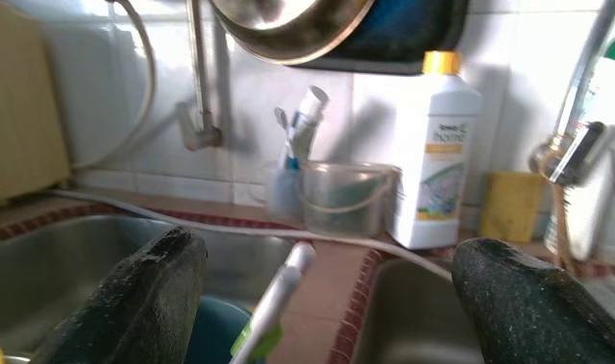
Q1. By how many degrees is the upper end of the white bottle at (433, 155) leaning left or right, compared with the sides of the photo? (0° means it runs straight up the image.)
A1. right by 6 degrees

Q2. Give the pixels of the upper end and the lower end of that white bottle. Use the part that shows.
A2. (443, 52) and (423, 250)

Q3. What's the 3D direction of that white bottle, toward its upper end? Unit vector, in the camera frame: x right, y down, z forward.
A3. [0.01, -0.98, -0.17]

